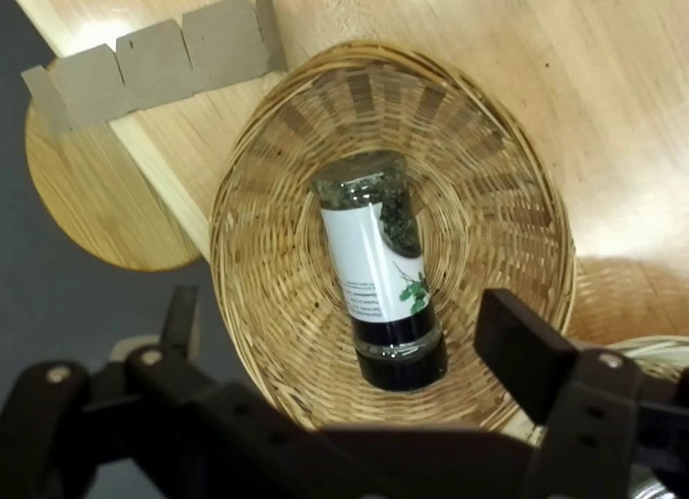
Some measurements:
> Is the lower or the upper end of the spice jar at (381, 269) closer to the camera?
Upper
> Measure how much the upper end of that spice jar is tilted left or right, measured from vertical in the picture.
Left by 14 degrees
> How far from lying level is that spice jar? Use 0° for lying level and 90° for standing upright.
0 degrees
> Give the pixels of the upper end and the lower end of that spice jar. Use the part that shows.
(352, 155) and (411, 389)
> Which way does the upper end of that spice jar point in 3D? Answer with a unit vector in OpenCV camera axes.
(-0.24, -0.91, -0.34)
